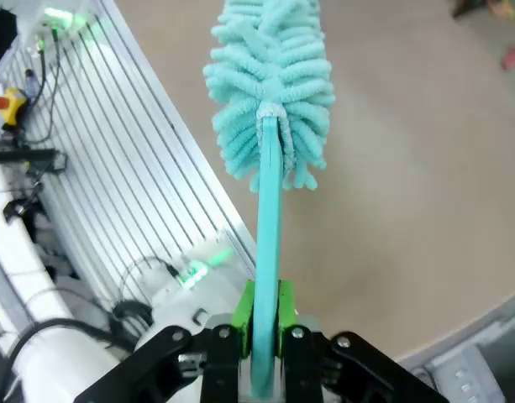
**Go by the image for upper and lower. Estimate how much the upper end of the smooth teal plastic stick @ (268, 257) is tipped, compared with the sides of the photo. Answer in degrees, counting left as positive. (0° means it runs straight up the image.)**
-3

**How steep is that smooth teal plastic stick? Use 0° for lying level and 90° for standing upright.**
19 deg

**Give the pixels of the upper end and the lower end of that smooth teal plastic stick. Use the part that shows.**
(272, 117) and (260, 398)

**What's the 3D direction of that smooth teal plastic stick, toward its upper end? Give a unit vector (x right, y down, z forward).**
(0.04, -0.98, 0.17)

